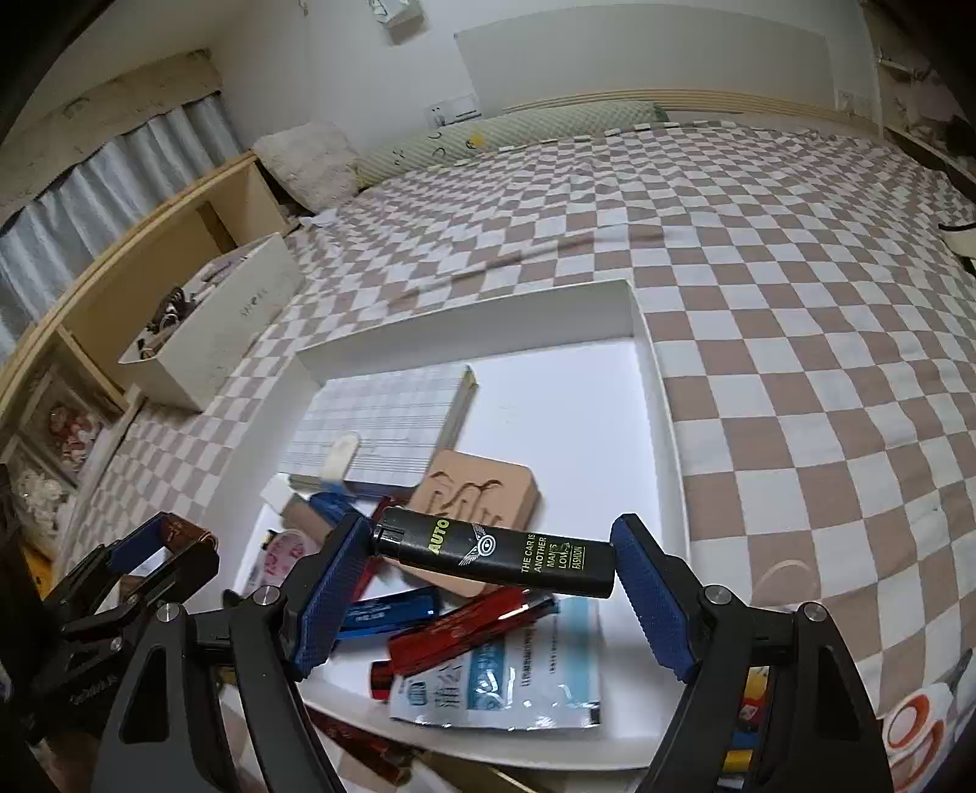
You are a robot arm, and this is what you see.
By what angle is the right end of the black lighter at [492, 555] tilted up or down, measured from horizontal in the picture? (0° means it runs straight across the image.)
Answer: 10 degrees down.
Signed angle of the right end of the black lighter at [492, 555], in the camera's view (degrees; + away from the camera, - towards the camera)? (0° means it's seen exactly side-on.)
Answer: -7
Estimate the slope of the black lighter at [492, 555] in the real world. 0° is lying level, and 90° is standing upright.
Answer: 14 degrees.
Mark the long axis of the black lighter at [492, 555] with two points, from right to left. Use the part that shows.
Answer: [615, 572] and [371, 529]
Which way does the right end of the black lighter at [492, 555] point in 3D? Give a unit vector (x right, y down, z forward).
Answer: [0.97, 0.12, -0.19]
